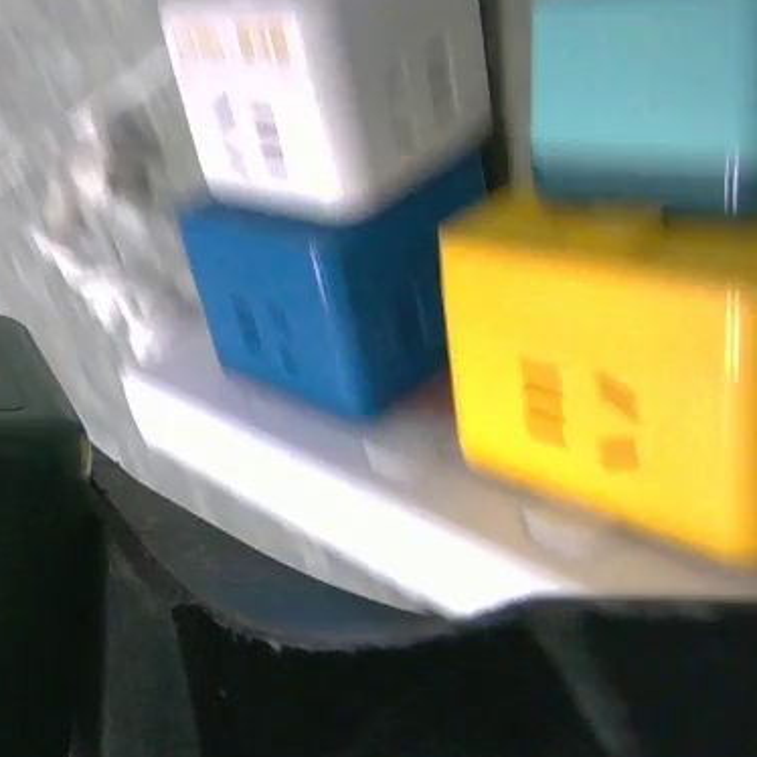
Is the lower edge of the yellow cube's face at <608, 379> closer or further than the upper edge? further
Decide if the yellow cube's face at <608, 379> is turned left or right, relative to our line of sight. left
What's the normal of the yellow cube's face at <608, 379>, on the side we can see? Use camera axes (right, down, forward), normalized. (-0.64, 0.44, -0.63)
